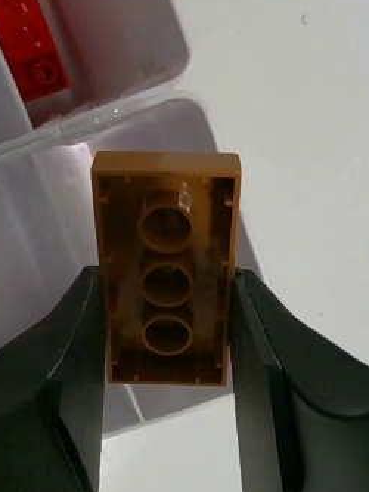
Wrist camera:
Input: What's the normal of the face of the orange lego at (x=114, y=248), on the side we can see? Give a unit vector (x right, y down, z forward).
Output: x=-0.06, y=0.53, z=-0.85
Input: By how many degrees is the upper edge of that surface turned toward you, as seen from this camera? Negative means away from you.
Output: 33
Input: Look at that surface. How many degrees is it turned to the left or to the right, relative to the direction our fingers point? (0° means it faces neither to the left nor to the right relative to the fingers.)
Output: 4 degrees left
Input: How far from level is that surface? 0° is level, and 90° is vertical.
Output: 37 degrees
